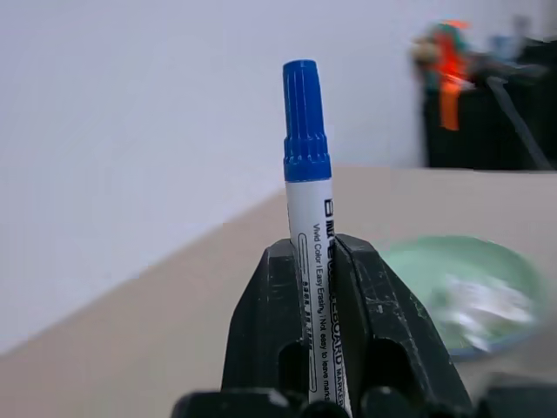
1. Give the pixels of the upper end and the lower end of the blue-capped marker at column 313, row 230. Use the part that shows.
column 296, row 60 and column 330, row 410
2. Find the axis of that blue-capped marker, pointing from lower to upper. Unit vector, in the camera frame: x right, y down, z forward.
[-0.10, -0.99, -0.05]
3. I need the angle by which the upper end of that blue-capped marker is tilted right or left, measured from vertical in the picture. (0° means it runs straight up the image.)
5° left
